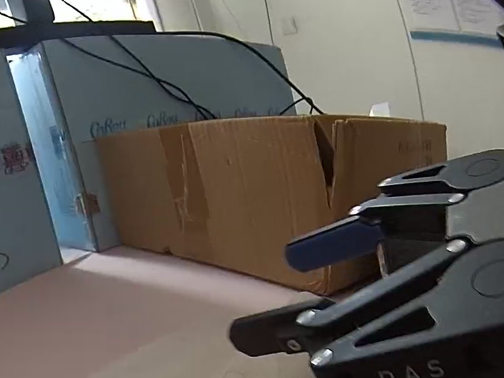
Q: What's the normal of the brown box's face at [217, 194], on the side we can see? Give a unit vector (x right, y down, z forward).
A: x=-0.66, y=0.21, z=-0.72
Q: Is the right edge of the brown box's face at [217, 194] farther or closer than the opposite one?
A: Closer.
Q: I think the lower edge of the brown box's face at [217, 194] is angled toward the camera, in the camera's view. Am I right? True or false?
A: False.
